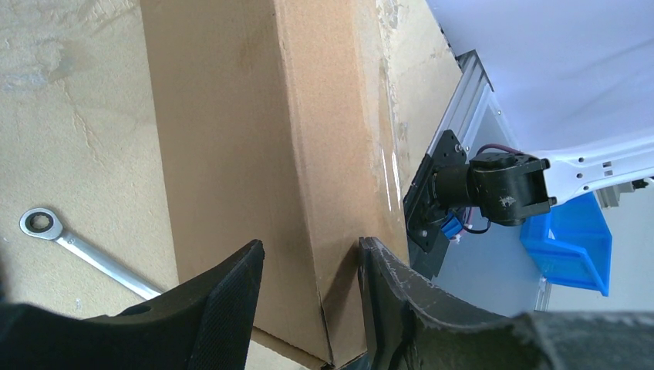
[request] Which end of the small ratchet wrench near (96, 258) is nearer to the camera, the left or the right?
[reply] left
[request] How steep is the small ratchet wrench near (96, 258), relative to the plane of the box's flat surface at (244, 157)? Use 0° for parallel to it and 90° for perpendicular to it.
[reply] 41 degrees
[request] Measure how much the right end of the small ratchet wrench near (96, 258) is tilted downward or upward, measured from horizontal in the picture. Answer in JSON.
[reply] {"direction": "down", "degrees": 32}
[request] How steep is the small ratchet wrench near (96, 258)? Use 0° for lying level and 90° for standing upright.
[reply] 1 degree
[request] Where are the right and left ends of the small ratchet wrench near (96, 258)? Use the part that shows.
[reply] (157, 297) and (24, 213)
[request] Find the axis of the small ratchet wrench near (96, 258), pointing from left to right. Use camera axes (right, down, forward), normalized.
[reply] x=0.58, y=0.68, z=0.45
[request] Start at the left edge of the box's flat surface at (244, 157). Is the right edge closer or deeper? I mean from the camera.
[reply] closer
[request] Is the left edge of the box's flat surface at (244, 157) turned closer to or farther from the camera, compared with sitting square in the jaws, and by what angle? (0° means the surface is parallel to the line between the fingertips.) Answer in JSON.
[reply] {"direction": "farther", "degrees": 48}
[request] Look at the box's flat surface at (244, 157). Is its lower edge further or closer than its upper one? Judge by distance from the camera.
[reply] further
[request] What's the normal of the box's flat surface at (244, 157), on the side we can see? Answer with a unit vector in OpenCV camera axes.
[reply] x=-0.74, y=0.12, z=-0.66
